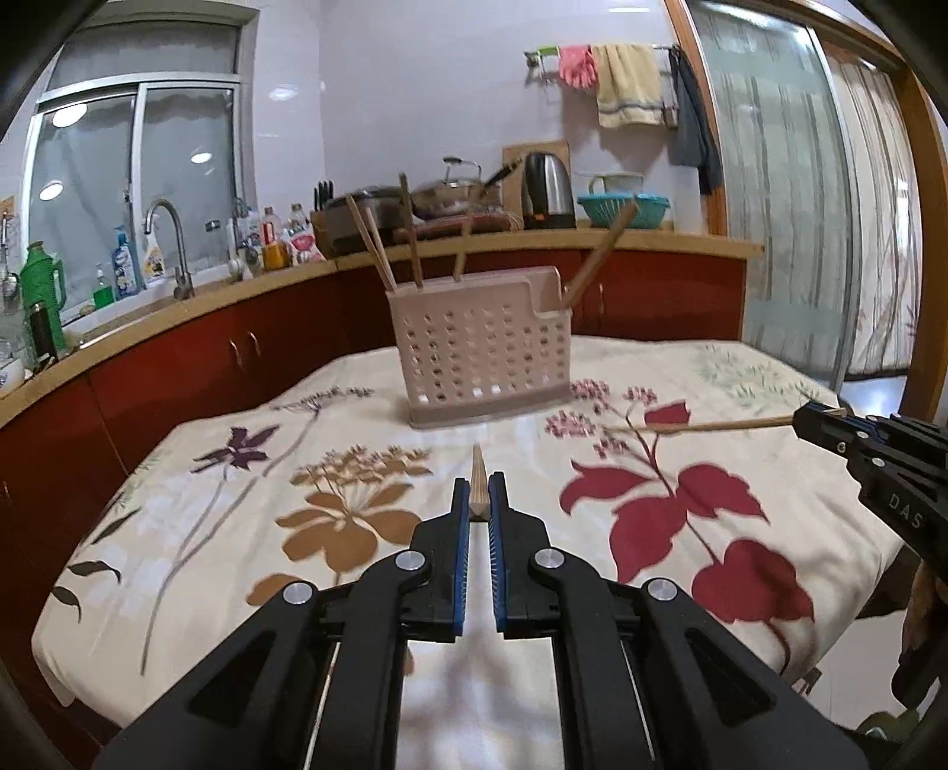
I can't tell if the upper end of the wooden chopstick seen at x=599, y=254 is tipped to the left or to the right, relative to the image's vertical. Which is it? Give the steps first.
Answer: Ends: upper x=636, y=200; lower x=562, y=309
Result: right
